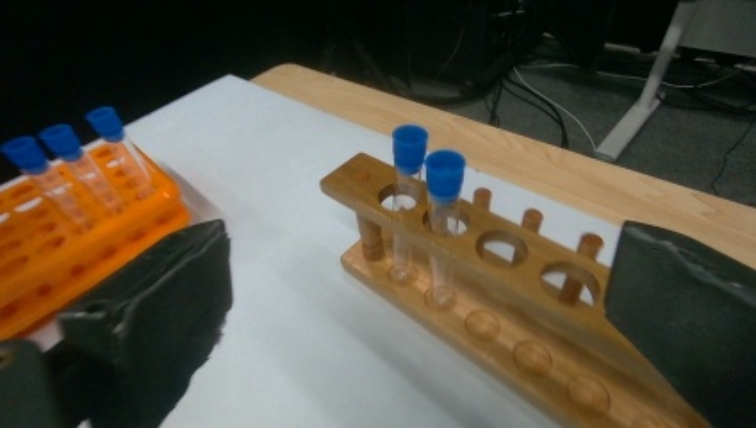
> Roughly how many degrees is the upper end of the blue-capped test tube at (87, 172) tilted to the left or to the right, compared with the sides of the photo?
39 degrees to the left
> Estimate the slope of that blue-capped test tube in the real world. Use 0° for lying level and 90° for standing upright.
81 degrees
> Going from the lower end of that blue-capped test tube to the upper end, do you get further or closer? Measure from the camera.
closer
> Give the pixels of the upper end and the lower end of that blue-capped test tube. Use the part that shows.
(50, 127) and (120, 212)
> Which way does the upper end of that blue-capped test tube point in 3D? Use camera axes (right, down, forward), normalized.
x=0.00, y=-0.63, z=-0.78
